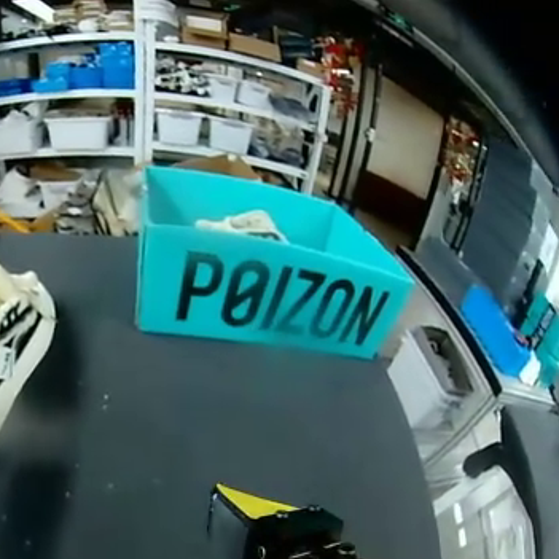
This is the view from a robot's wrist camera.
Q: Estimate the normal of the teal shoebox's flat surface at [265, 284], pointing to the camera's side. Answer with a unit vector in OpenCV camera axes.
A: x=0.28, y=0.53, z=-0.80
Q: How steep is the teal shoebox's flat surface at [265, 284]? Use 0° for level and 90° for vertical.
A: 90 degrees.
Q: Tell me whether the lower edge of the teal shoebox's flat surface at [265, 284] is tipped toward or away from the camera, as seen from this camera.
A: Away.
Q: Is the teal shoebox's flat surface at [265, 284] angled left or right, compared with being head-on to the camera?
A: Right.
